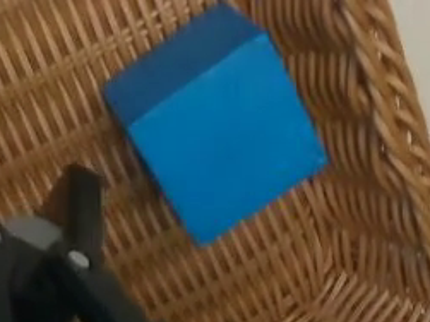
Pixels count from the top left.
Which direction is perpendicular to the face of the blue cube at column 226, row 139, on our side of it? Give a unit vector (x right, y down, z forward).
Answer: (0.19, 0.40, -0.90)
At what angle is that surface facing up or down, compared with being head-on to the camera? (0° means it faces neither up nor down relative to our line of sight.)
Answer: down by 23°
